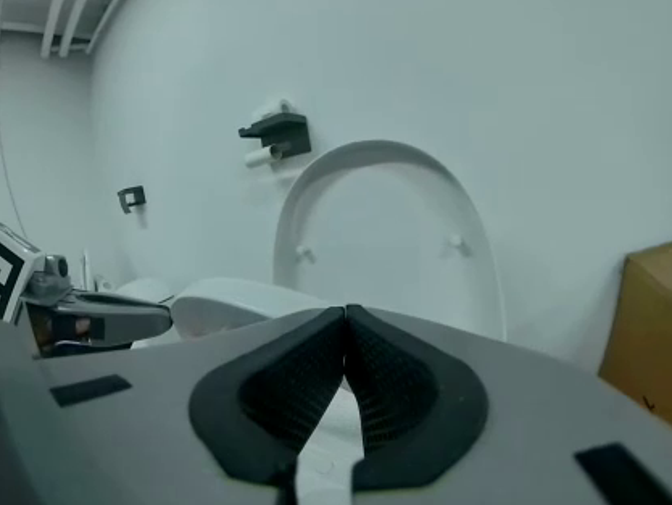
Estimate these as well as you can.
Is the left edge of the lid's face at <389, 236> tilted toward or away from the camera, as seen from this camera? away from the camera
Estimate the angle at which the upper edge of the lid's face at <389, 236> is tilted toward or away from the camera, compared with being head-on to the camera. toward the camera by 7 degrees
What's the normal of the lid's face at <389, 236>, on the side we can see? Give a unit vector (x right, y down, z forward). (-0.46, 0.17, -0.87)
